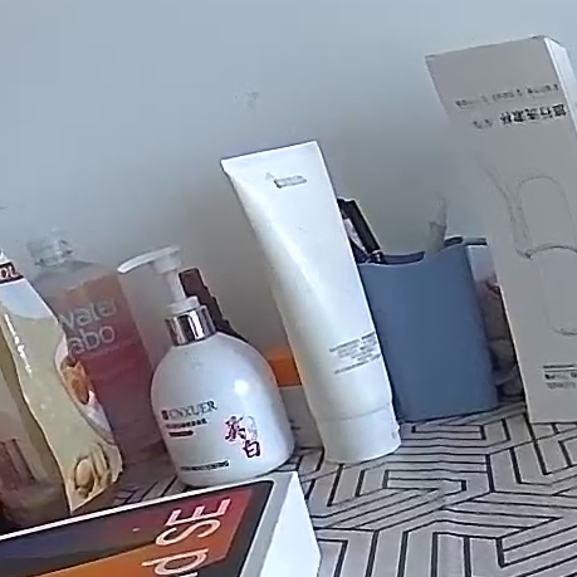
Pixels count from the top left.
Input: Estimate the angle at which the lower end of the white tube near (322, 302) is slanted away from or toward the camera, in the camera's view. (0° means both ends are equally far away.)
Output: Away from the camera by 4 degrees
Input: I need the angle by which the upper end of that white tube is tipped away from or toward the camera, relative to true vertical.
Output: Away from the camera by 3 degrees
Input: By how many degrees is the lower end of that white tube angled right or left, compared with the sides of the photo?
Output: Right by 18 degrees
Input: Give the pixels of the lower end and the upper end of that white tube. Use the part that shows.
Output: (367, 459) and (268, 148)
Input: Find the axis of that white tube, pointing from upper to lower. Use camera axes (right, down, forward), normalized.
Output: x=0.27, y=0.96, z=0.04
